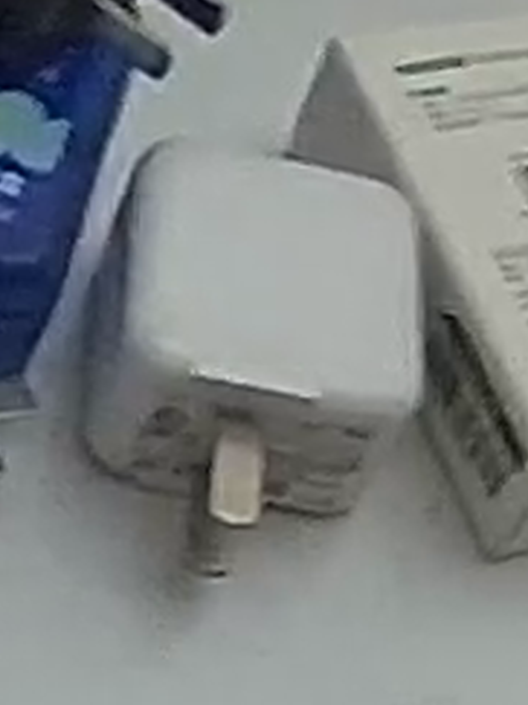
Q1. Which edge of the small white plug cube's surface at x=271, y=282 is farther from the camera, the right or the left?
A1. The right edge.

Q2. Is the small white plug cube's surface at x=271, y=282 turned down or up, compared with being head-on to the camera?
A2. Up.

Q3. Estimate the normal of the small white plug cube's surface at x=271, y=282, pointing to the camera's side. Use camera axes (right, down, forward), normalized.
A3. [0.33, -0.57, -0.76]

